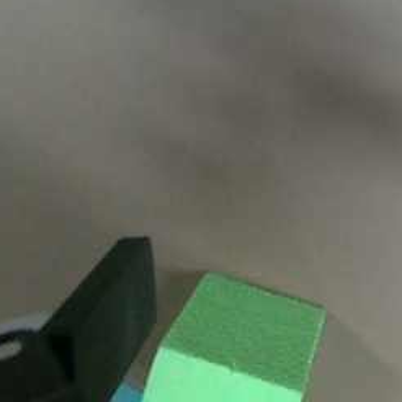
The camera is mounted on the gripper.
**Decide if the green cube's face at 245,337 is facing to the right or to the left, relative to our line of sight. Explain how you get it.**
Normal (right, down, forward): x=0.21, y=-0.87, z=-0.45
Result: right

